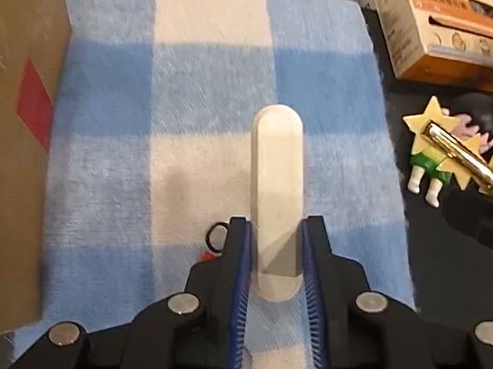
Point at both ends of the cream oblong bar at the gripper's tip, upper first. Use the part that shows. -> x=276, y=105 and x=279, y=302
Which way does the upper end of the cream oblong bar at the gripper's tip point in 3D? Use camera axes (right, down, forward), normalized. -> (-0.02, -0.99, -0.15)
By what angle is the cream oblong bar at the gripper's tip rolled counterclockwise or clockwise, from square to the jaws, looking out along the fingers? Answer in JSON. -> {"direction": "counterclockwise", "degrees": 1}
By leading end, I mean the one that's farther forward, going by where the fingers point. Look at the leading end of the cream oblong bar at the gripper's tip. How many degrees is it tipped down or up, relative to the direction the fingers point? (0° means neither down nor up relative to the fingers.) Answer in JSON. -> {"direction": "up", "degrees": 75}
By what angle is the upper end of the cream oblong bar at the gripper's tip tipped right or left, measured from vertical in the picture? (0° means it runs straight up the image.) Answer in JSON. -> {"direction": "left", "degrees": 1}
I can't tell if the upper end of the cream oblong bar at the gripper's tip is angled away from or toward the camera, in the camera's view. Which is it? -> Toward.
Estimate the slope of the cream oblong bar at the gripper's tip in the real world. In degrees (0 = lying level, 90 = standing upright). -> 22 degrees.
